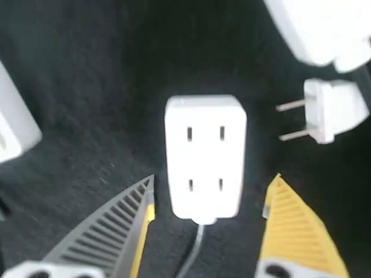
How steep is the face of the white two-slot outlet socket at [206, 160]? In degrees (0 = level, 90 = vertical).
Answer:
2°
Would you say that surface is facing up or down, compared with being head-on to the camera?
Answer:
down
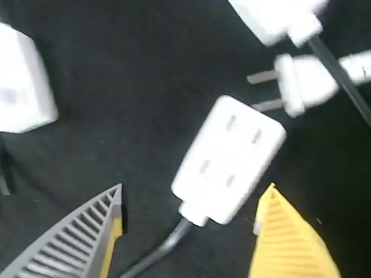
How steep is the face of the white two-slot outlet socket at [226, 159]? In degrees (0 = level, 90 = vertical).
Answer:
4°
